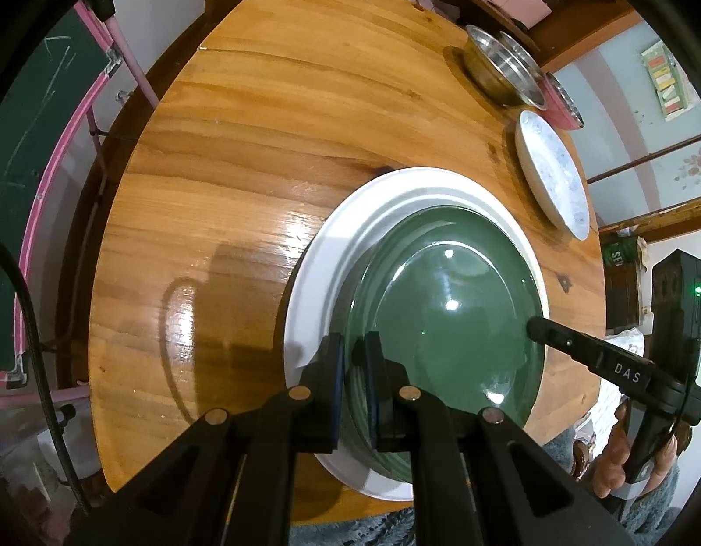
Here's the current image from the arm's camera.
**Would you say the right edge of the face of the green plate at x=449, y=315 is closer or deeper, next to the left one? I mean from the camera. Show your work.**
Normal (right, down, forward): [0.39, -0.11, -0.92]
Result: Deeper

